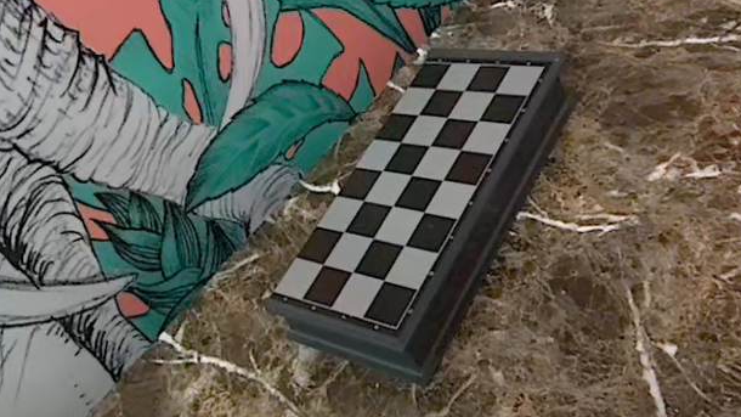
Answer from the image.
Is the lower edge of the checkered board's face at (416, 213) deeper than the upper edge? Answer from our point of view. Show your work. Normal (right, down, forward): x=-0.42, y=-0.65, z=-0.64
Result: no
